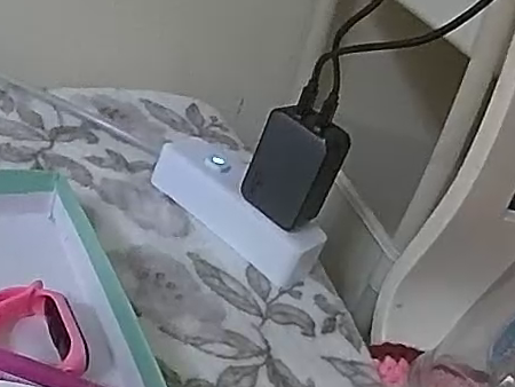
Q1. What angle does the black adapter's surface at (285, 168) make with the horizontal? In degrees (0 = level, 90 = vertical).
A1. 89 degrees

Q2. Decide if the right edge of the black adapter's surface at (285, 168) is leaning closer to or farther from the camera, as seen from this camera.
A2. Closer to the camera

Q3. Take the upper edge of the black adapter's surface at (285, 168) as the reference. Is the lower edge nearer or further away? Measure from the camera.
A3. Further away

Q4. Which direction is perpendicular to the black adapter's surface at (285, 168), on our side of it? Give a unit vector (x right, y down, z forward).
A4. x=-0.47, y=0.24, z=-0.85

